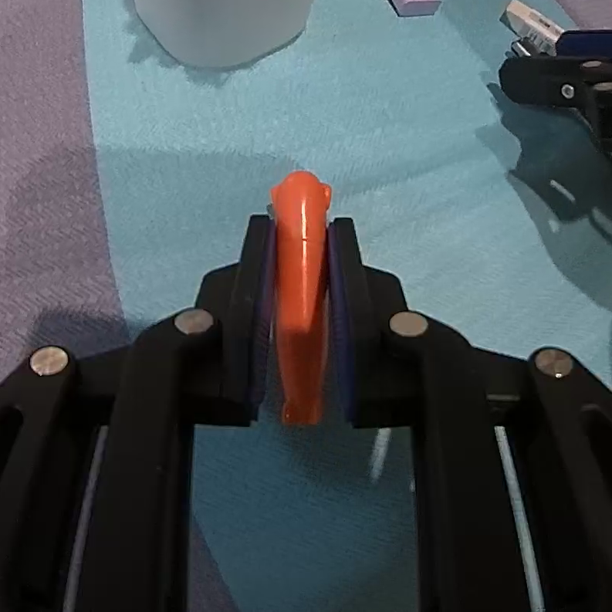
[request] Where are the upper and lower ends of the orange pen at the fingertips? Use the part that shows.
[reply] (298,171) and (305,424)
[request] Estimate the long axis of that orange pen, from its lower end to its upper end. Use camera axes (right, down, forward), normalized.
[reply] x=-0.03, y=-0.99, z=0.14
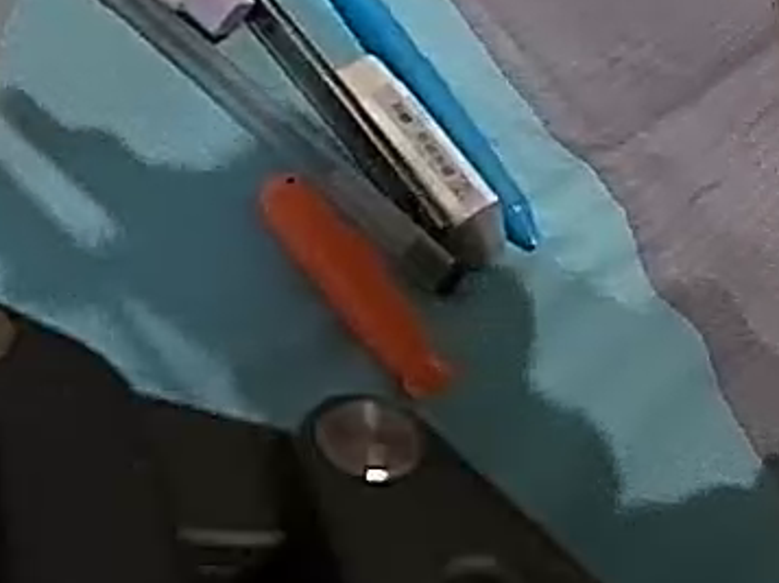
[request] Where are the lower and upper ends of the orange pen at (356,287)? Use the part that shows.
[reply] (441,394) and (269,179)
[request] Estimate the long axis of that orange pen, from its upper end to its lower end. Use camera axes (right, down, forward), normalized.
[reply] x=0.64, y=0.76, z=-0.15
